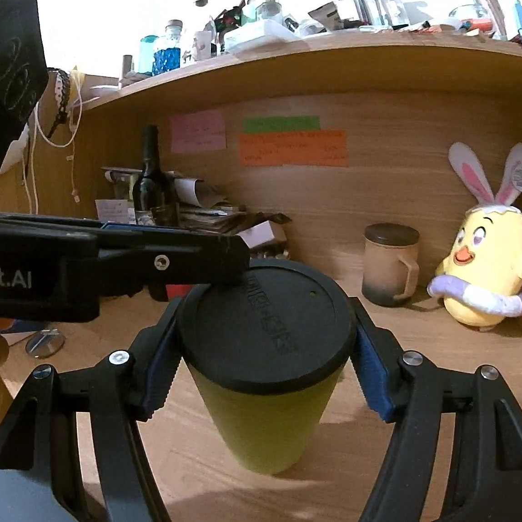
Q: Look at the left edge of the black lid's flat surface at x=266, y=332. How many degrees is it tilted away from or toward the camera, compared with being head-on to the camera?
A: 3° away
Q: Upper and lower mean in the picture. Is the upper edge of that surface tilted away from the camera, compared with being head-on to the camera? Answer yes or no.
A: yes
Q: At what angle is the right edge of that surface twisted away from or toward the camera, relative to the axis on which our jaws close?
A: 3° toward
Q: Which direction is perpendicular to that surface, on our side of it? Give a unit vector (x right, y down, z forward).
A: x=-0.05, y=-0.79, z=-0.60
